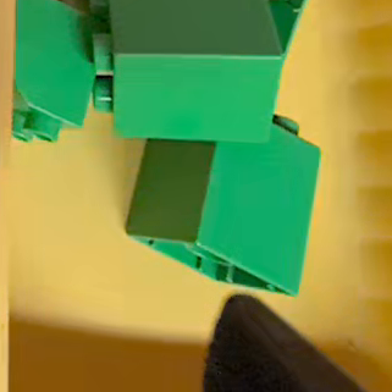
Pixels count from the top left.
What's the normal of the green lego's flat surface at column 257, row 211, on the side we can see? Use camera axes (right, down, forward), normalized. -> [0.59, -0.01, -0.81]
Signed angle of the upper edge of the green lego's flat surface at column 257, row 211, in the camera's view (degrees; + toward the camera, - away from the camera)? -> 0
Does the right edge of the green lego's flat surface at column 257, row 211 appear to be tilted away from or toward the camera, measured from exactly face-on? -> away
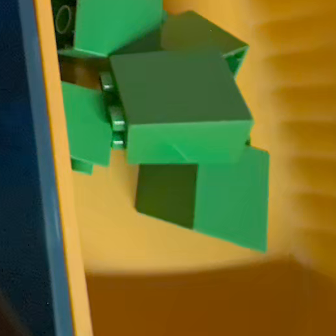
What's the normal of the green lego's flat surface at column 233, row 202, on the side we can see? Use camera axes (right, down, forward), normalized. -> [0.64, 0.06, -0.77]
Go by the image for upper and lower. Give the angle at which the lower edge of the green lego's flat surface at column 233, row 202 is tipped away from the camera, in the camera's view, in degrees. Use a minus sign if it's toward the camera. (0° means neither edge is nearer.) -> 7
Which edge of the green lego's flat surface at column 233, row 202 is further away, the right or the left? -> right
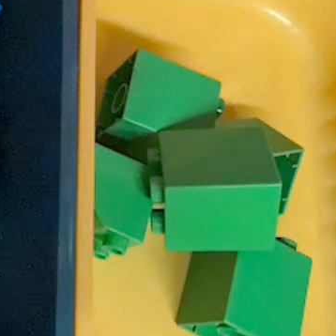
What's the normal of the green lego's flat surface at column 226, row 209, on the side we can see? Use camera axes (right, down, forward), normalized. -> [0.06, 0.61, -0.79]
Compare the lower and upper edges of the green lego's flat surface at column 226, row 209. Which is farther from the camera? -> lower
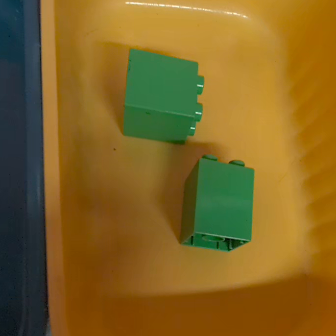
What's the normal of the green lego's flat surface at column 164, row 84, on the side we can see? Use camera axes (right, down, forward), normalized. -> [0.14, -0.34, -0.93]
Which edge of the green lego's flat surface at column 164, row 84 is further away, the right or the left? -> right
